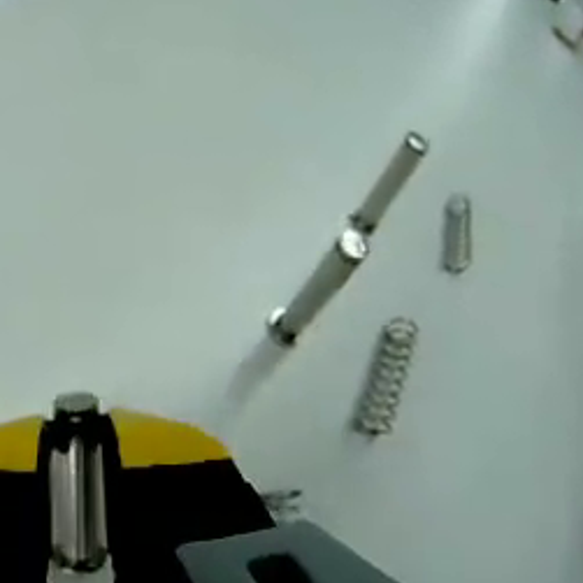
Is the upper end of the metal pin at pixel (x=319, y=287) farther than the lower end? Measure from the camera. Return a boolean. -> false
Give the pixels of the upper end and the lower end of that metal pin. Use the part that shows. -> (x=363, y=234) and (x=273, y=338)
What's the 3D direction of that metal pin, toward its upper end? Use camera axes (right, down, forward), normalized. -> x=0.42, y=-0.50, z=-0.76
